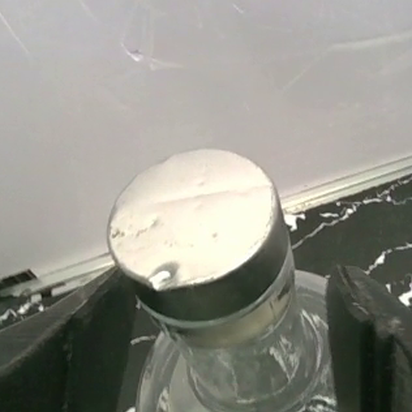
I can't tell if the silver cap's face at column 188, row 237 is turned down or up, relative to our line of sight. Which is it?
Up.
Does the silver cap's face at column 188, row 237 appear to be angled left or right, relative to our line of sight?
Left.
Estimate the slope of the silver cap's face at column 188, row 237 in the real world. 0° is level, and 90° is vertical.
1°.
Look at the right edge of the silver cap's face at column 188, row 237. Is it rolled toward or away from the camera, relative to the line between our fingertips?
Toward the camera.
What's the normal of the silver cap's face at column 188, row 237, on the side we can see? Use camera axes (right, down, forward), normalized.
x=-0.24, y=-0.63, z=-0.74
